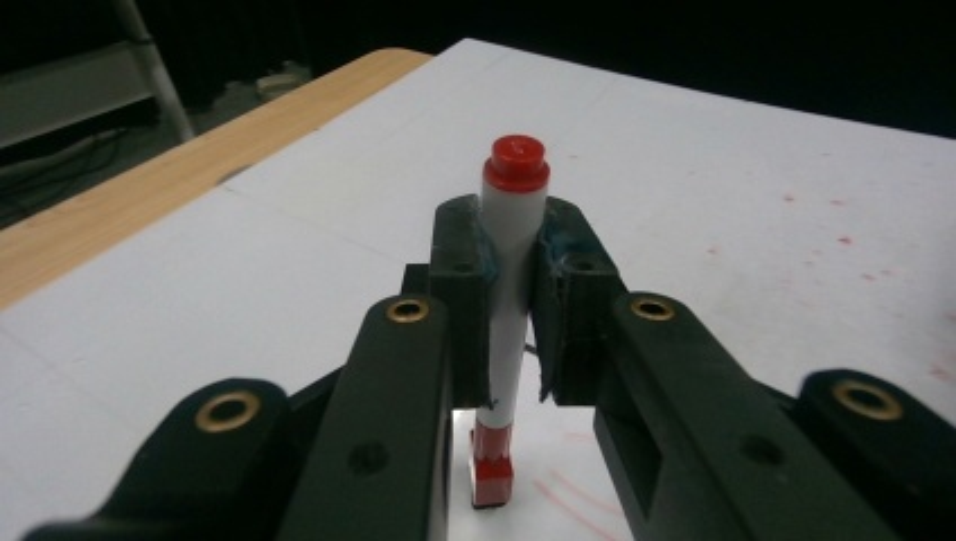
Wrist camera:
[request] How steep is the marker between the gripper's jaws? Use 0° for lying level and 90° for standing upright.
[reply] 75 deg.
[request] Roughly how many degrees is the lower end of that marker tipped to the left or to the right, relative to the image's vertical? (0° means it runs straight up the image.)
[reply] Left by 5 deg.
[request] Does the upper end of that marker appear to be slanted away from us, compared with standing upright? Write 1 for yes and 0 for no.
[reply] 1
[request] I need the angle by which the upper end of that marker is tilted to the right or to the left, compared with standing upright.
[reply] 0 deg.
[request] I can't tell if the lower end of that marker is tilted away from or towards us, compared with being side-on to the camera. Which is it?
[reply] Away.
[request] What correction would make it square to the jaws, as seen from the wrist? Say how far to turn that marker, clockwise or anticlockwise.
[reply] Turn it anticlockwise by 2 deg.
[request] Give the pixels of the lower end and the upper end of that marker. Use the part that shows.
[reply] 491,507 and 521,136
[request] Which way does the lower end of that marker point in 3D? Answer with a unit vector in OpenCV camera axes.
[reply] (-0.04, 0.88, 0.48)
